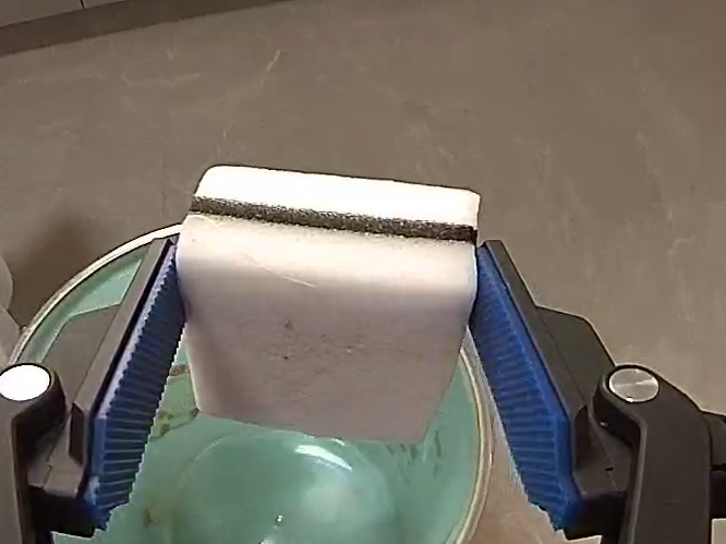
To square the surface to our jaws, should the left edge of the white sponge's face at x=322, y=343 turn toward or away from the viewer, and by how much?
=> Turn it toward the viewer by 7 degrees
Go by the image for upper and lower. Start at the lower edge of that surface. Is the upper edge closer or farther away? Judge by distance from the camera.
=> Closer
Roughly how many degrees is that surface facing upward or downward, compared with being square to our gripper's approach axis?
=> Downward by 16 degrees
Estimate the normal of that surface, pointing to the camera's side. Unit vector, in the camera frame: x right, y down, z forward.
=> x=-0.08, y=0.72, z=-0.69
